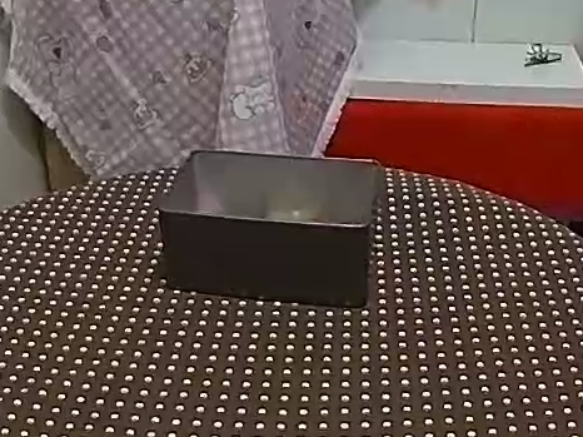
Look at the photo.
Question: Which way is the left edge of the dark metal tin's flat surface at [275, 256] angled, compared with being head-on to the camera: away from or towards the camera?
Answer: away from the camera

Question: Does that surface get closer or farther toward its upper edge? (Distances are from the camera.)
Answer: closer

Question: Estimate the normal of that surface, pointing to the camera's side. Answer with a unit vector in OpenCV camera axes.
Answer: [-0.17, 0.52, -0.84]

